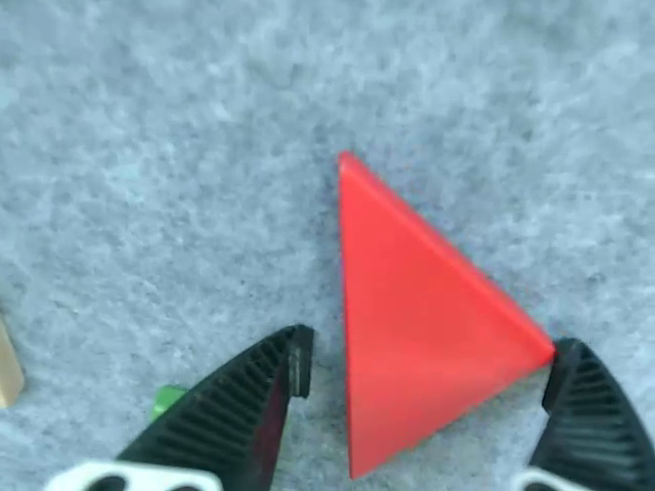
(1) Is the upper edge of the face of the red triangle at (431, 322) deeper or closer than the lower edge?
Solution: Closer
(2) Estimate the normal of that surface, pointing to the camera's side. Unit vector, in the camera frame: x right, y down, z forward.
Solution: [0.00, 0.48, -0.88]
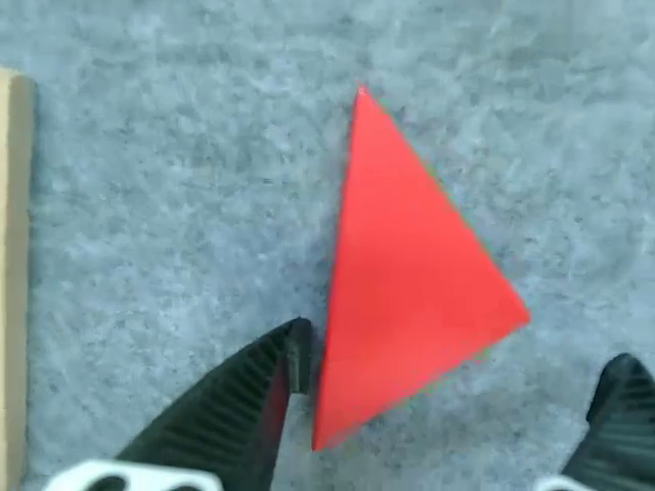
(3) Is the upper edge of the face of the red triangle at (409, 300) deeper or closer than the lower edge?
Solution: Closer
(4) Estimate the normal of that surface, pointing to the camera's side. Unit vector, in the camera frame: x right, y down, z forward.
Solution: [0.04, 0.25, -0.97]
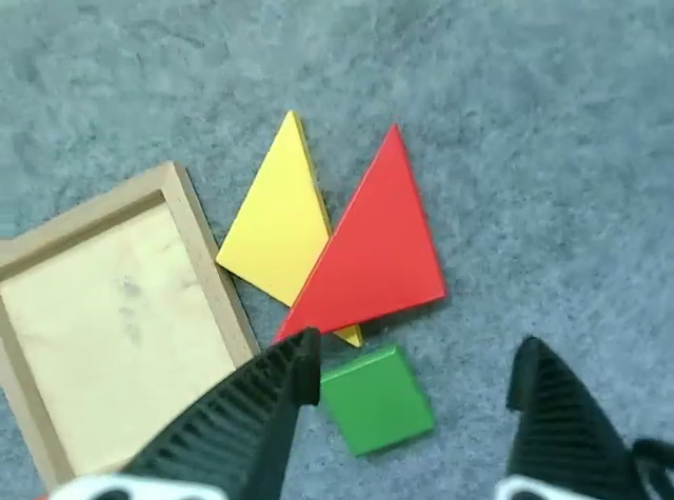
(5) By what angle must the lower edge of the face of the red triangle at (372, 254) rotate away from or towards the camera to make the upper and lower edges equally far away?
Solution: Turn it away from the camera by 1°
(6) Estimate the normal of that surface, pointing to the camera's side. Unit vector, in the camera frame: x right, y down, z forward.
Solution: [-0.12, -0.03, -0.99]
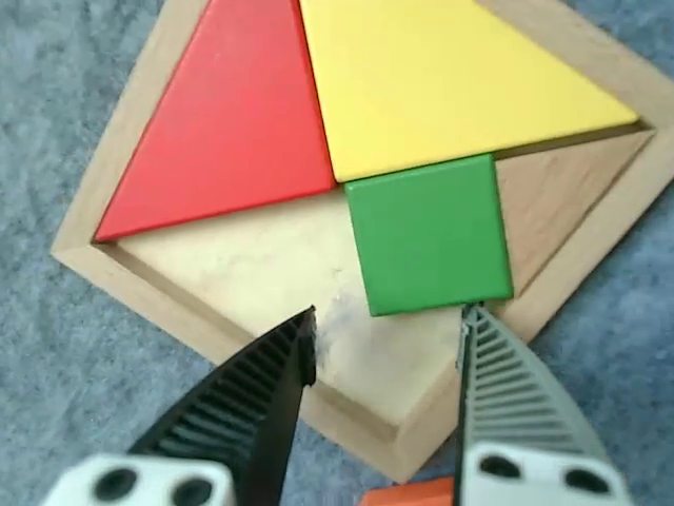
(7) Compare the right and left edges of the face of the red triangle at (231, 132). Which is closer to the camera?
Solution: The right edge
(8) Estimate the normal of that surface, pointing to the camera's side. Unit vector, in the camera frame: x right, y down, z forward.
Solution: [-0.16, 0.20, -0.97]
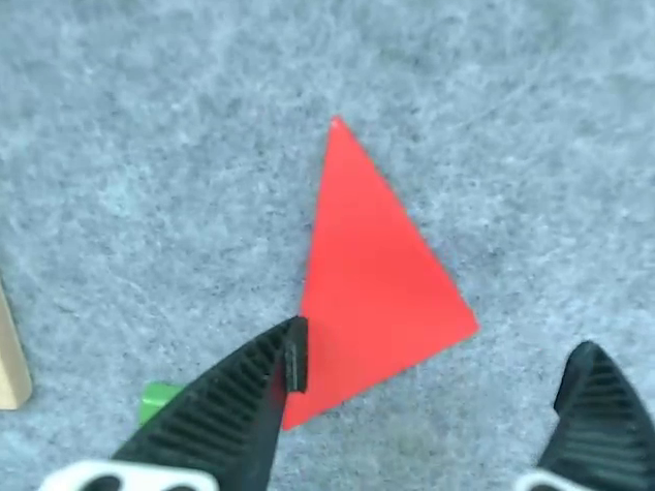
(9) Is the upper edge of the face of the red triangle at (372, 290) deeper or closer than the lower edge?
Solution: Closer
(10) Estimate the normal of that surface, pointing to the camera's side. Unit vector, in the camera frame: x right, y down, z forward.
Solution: [-0.06, 0.39, -0.92]
